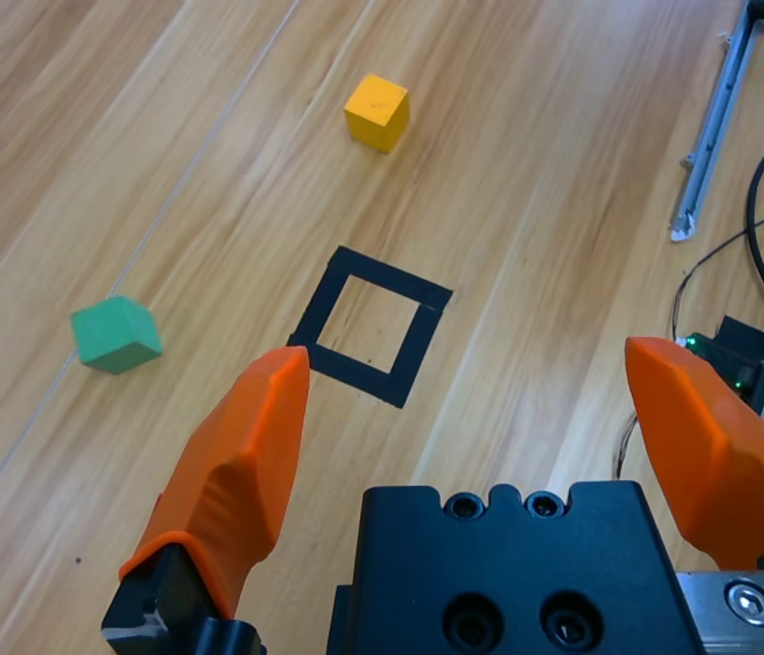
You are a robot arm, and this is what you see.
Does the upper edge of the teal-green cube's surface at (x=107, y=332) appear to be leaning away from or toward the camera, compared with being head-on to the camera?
away
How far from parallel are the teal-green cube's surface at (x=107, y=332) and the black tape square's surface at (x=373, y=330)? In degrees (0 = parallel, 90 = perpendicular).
1°
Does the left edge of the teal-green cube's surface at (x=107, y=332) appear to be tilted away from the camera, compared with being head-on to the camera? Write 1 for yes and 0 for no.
1
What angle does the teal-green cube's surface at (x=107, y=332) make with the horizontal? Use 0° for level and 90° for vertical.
2°
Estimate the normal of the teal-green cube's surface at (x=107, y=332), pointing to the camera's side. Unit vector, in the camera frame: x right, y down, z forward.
(-0.09, -0.28, -0.96)
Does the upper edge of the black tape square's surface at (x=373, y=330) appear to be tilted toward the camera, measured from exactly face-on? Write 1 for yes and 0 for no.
0
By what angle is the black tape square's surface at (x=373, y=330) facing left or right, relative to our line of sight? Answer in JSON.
{"direction": "left", "degrees": 8}
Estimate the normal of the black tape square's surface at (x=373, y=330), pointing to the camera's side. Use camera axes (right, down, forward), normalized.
(-0.11, -0.29, -0.95)
